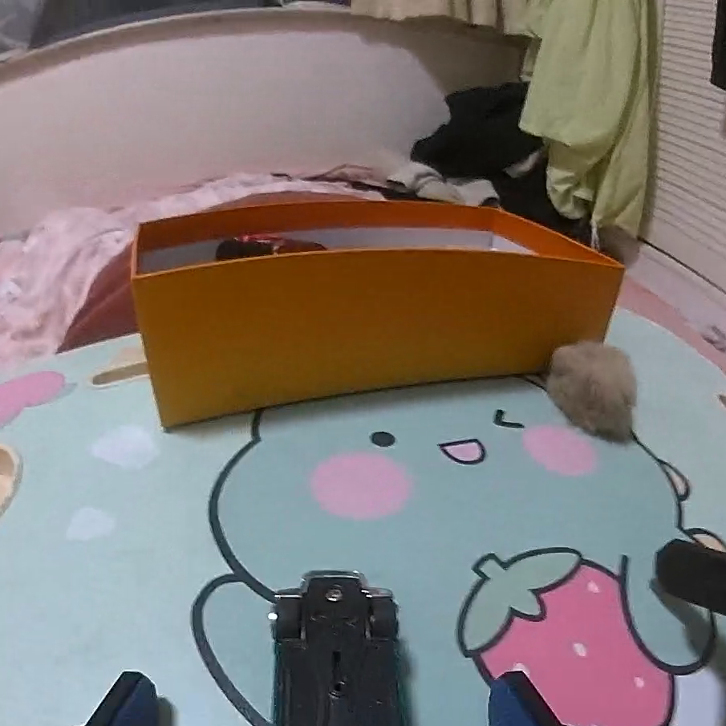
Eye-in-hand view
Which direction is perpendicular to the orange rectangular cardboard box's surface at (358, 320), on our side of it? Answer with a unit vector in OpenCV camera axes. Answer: x=0.36, y=0.49, z=-0.79
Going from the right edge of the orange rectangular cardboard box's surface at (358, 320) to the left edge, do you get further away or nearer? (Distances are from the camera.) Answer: Nearer.
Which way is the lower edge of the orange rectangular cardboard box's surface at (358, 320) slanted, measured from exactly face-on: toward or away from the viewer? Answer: Away from the viewer.
